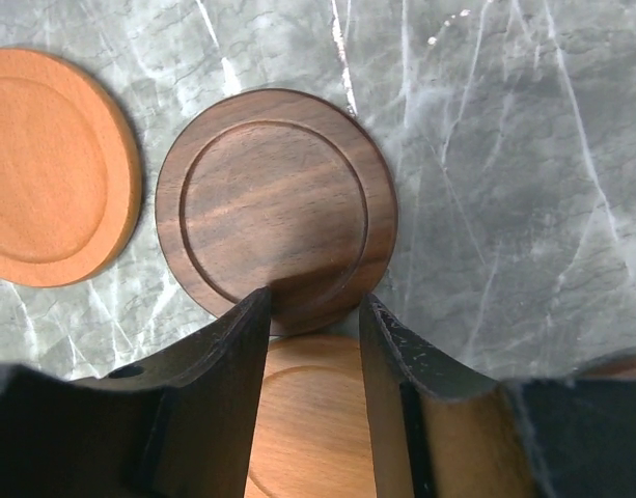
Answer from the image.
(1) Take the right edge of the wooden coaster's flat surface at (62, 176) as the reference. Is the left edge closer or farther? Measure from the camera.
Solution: farther
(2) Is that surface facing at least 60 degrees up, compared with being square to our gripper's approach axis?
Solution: nope
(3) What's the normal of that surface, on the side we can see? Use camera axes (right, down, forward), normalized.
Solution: x=-0.18, y=0.19, z=-0.97
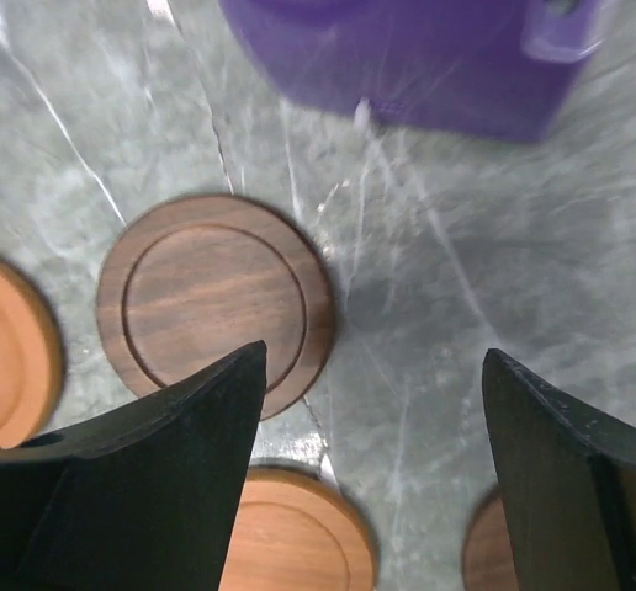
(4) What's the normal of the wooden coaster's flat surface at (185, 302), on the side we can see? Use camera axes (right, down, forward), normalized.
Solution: x=-0.04, y=0.06, z=-1.00
